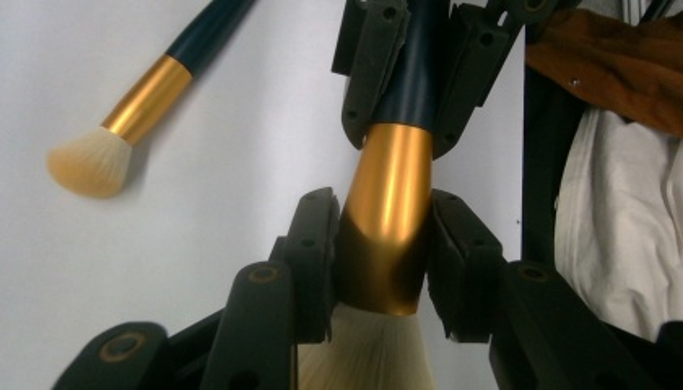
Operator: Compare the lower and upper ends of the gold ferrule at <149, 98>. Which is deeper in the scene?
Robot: upper
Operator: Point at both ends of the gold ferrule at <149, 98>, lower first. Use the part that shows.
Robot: <117, 136> and <179, 63>
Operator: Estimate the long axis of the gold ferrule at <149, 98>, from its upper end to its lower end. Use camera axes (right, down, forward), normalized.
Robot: [-0.48, 0.83, -0.29]
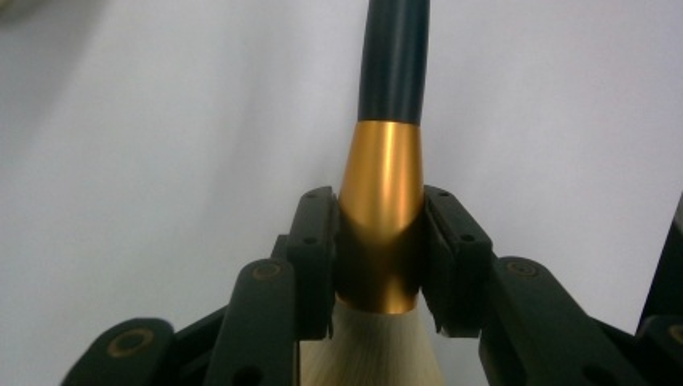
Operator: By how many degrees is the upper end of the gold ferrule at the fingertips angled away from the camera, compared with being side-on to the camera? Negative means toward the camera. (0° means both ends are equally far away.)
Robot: -6
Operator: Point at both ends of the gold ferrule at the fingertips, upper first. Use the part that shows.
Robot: <388, 121> and <373, 311>
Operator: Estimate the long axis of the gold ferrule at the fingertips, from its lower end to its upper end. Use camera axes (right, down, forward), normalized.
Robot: [0.07, -1.00, -0.04]
